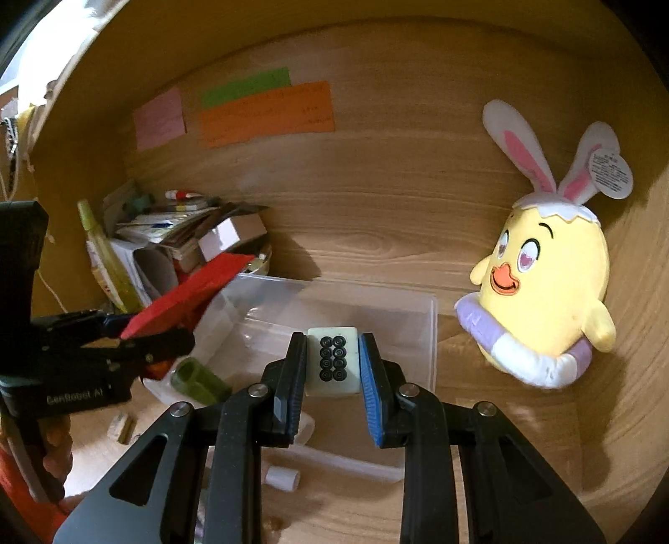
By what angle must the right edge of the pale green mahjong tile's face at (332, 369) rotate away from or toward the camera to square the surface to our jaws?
0 degrees.

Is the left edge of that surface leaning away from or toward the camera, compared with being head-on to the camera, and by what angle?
0 degrees.

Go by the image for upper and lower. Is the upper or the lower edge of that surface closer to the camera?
Lower.

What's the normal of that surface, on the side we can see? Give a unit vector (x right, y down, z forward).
(0.01, -0.60, -0.80)

